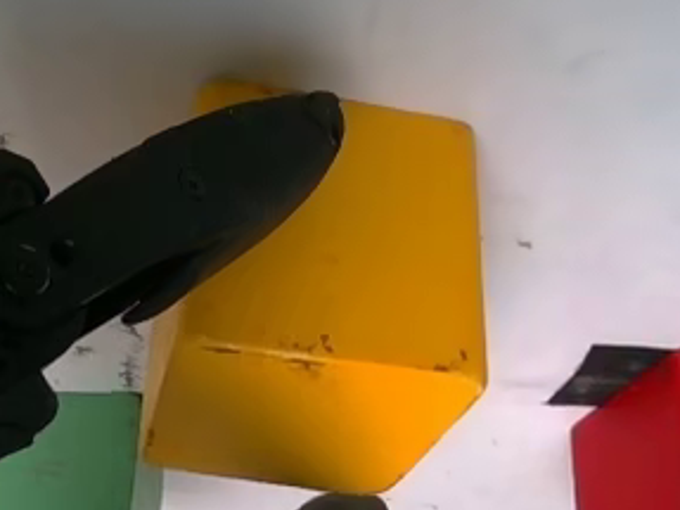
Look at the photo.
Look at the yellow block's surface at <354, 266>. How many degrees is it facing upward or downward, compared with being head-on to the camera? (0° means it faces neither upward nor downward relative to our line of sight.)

37 degrees up

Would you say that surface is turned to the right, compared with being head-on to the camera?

yep

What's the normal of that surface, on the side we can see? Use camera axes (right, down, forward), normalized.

x=0.25, y=-0.60, z=-0.76

